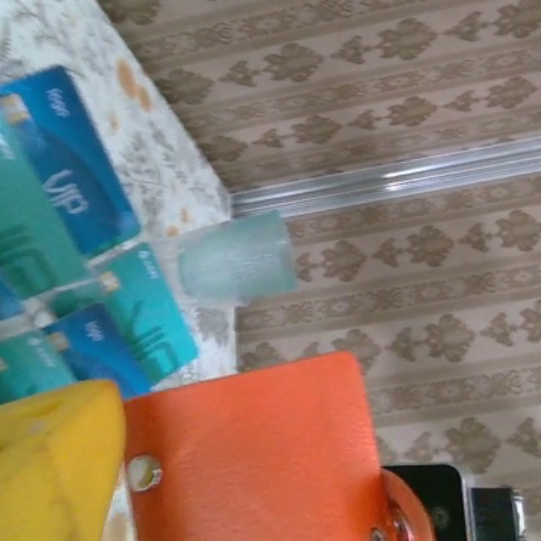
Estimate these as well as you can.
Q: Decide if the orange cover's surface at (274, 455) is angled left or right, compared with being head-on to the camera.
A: Right.
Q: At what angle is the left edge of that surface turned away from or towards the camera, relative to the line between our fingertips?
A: 44 degrees towards the camera.
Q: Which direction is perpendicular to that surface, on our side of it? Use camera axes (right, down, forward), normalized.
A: (0.62, -0.26, -0.74)
